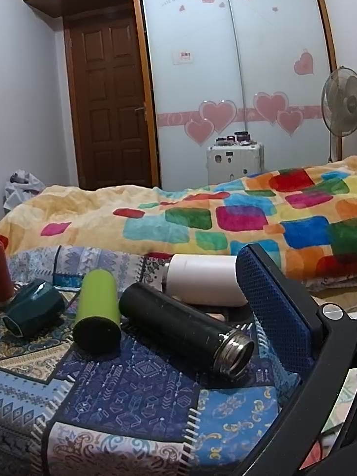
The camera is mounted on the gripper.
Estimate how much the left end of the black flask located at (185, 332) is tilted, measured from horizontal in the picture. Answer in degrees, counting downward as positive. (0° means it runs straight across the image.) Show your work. Ends: left (124, 291); right (247, 369)
Result: -33
